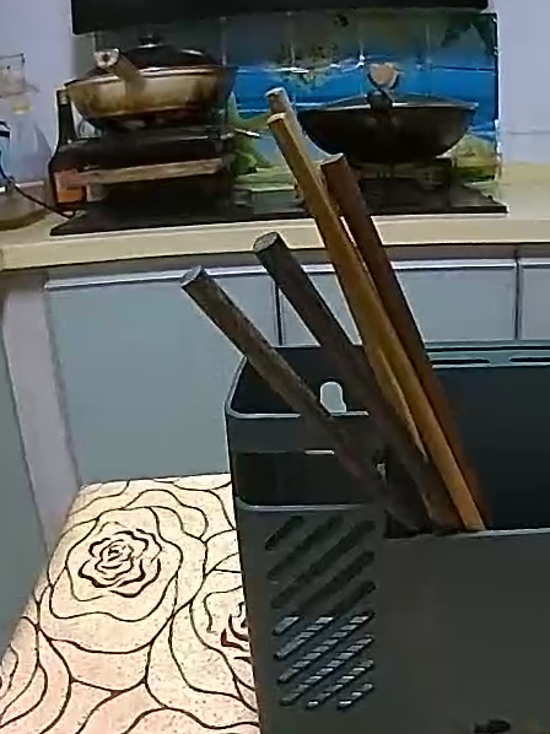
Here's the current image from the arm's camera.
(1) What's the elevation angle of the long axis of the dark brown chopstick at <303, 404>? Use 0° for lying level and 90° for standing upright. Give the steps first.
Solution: Ends: upper <189, 274>; lower <417, 534>
Axis, lower to upper (right, down, forward): [-0.56, -0.64, -0.53]
Up: [-0.07, -0.95, -0.32]
Result: 54°
